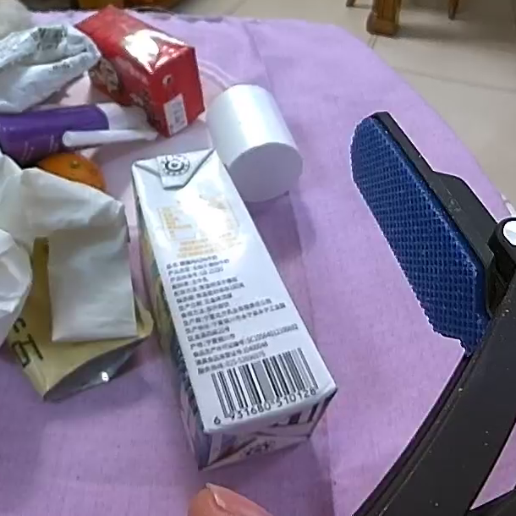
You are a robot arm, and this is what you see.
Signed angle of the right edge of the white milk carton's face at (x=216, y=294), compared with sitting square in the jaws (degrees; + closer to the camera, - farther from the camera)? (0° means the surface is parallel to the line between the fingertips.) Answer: 3
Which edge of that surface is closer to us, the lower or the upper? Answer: lower
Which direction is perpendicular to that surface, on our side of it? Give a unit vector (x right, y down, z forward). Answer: [0.09, -0.60, -0.80]
